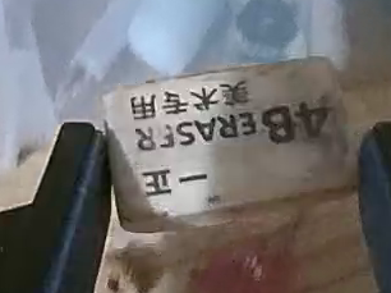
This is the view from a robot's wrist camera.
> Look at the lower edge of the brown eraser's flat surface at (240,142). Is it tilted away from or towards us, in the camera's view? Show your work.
Normal (right, down, forward): (0.01, -0.41, -0.91)
Result: Towards.
